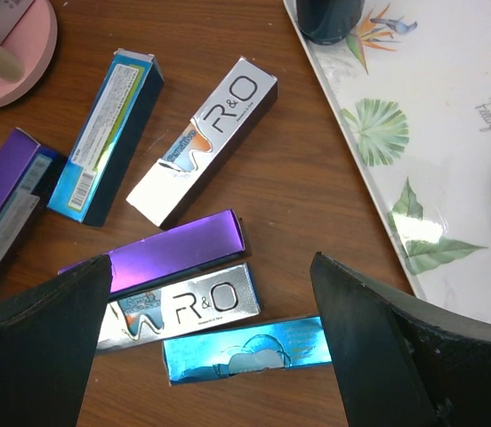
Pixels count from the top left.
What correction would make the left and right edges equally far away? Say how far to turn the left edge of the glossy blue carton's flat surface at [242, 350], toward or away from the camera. Turn it toward the camera by 7 degrees
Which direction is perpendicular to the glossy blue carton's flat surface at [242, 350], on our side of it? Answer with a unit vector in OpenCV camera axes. [-0.11, -0.16, -0.98]
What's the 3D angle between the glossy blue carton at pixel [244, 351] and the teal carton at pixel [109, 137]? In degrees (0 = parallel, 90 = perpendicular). 57 degrees
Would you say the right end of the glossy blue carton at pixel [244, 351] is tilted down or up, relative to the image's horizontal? Up
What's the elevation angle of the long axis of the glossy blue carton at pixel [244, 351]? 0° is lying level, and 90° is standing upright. 2 degrees
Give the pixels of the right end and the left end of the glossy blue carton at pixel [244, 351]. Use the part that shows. [325, 337] and [164, 364]
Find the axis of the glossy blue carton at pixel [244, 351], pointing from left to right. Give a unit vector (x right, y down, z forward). [0.97, -0.22, -0.07]
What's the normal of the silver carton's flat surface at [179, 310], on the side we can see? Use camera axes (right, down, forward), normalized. [-0.13, -0.17, -0.98]
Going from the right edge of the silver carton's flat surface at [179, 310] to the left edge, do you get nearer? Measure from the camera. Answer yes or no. No
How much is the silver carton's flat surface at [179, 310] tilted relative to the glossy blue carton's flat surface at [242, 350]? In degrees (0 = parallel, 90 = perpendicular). 1 degree
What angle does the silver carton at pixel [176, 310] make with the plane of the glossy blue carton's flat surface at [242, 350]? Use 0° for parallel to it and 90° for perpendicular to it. 1 degree
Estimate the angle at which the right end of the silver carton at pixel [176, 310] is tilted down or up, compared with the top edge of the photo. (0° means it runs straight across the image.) Up by 17 degrees
